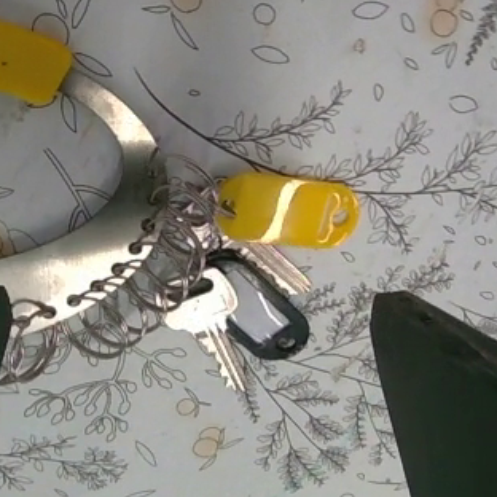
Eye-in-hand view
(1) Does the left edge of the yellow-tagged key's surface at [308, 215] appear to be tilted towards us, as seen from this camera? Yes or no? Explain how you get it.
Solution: Normal (right, down, forward): [0.45, 0.30, -0.84]
Result: Yes.
